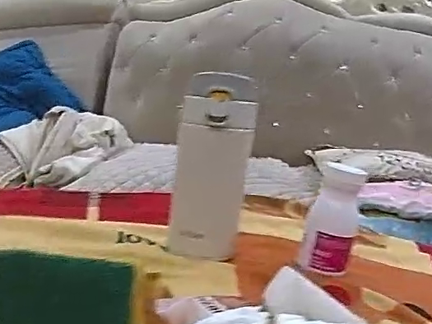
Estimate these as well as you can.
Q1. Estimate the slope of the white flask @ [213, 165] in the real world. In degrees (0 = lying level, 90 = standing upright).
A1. 89°.

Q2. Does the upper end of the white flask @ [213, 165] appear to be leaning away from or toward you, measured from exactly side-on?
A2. Toward.

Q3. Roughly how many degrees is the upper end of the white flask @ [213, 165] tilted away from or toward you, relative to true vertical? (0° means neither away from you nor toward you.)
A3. Toward by 1°.

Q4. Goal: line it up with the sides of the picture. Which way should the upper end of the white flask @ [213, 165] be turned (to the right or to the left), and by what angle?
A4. Turn it left by 10°.

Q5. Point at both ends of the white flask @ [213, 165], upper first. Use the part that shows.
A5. [230, 73] and [198, 258]

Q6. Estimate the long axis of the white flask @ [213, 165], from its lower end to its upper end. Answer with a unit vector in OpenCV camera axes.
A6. x=0.15, y=-0.97, z=-0.21

